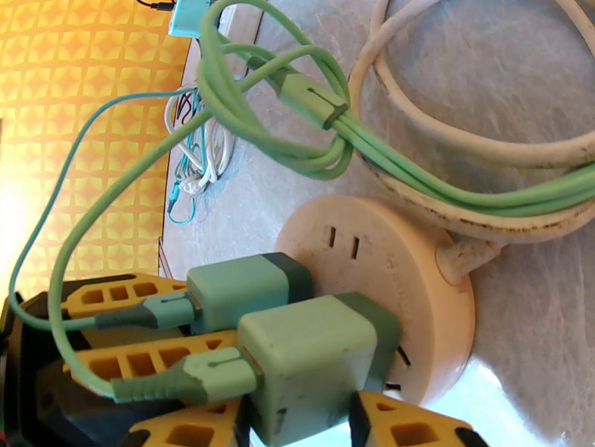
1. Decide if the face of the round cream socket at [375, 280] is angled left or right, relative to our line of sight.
left
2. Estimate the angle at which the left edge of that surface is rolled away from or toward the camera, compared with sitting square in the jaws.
55° away
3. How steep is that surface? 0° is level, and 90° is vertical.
2°
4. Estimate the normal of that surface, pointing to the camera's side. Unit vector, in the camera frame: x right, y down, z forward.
(-0.83, 0.05, -0.55)
